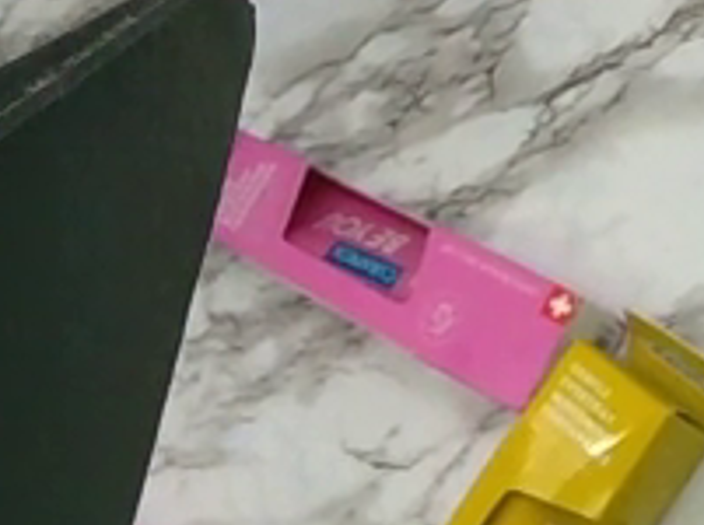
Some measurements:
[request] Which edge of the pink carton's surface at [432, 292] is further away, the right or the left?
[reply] Left
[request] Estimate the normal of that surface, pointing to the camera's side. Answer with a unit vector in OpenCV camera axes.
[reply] (-0.59, -0.31, -0.75)
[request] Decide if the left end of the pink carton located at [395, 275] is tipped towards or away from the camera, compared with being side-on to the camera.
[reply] Away
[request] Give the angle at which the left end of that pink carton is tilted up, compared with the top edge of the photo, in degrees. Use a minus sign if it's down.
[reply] 27
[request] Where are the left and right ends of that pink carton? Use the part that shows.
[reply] [210, 181] and [578, 367]
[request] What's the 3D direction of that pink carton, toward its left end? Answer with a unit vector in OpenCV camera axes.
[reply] (-0.64, -0.34, 0.69)
